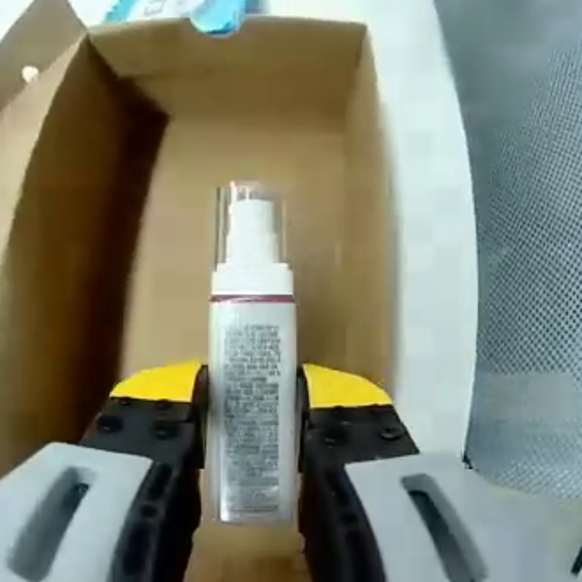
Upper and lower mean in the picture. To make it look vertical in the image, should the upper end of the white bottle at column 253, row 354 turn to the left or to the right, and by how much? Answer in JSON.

{"turn": "none", "degrees": 0}

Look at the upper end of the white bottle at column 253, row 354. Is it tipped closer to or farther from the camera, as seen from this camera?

farther

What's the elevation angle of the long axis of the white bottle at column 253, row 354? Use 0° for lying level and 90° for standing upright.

9 deg

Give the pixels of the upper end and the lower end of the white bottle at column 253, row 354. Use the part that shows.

column 253, row 182 and column 253, row 523

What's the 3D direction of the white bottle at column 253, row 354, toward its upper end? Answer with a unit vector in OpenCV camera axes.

x=-0.04, y=-0.96, z=0.29

